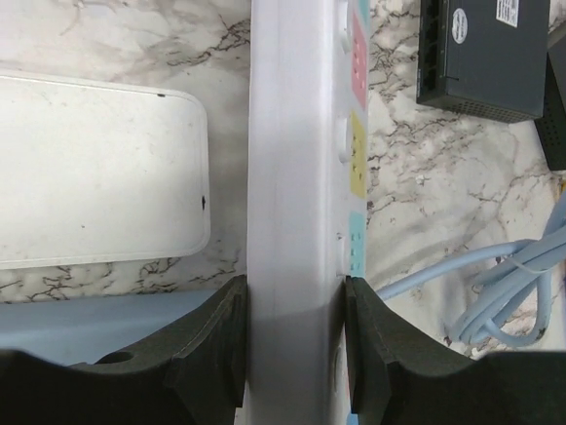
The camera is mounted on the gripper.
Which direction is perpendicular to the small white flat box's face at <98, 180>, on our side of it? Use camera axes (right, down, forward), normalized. (0.41, 0.01, -0.91)
